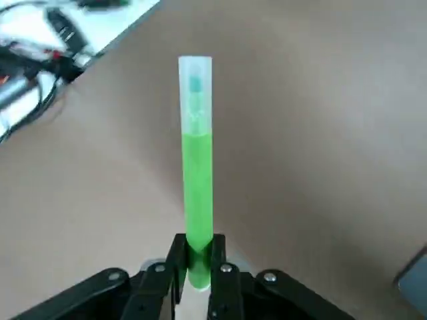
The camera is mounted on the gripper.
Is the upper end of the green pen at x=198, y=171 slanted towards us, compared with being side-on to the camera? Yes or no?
Yes.

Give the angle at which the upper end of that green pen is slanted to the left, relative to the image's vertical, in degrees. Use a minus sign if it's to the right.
2

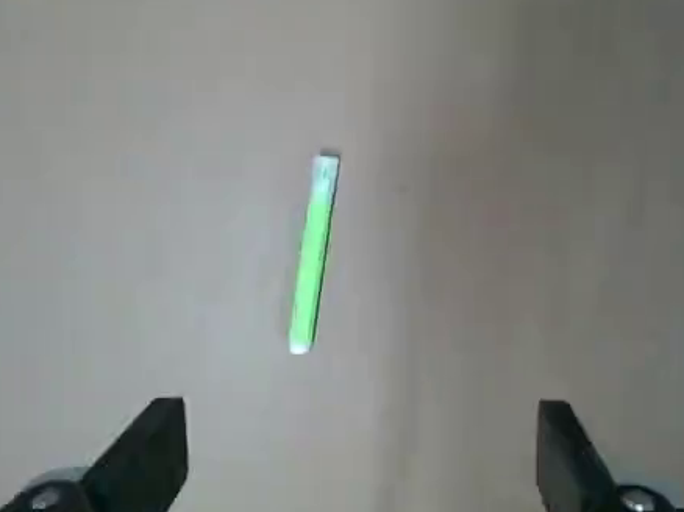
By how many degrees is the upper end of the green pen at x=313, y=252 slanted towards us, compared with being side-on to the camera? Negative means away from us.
12

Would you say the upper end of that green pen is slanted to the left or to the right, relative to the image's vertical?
To the right.

